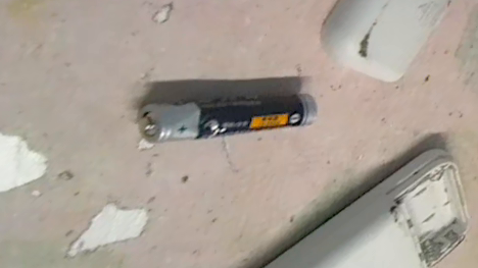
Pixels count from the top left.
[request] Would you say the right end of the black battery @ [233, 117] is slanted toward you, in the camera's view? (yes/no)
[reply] No
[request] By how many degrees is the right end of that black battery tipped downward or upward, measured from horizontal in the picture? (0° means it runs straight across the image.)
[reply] 6 degrees up
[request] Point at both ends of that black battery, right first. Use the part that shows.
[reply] [316, 108] and [139, 127]
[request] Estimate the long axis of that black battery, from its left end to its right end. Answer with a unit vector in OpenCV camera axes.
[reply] x=0.85, y=-0.09, z=0.51
